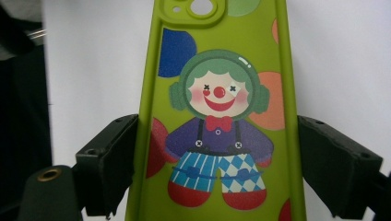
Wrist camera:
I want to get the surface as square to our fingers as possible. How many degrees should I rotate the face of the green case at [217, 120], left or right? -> Turn it right by 3°
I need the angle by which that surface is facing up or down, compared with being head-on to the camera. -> Up by 10°
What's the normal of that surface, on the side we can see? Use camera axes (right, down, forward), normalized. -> x=-0.03, y=-0.23, z=-0.97
